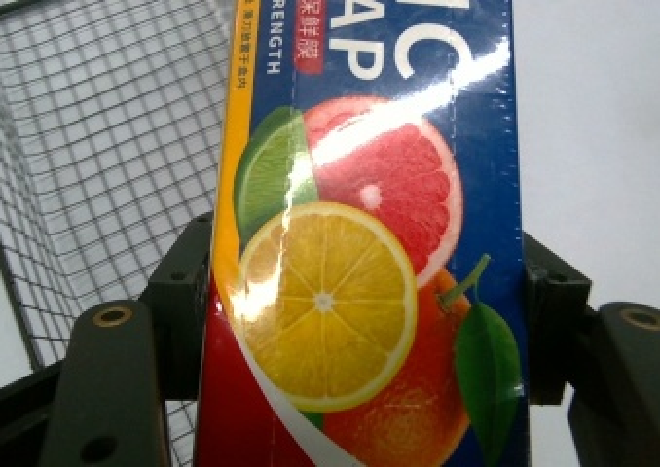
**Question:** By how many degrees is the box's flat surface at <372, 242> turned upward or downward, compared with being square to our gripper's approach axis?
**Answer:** upward by 29°

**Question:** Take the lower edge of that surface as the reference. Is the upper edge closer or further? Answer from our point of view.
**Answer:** further

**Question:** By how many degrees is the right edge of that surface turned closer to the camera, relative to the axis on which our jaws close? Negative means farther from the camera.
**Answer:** 1

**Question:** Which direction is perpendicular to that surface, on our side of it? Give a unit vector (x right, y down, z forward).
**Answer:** [0.04, -0.20, -0.98]

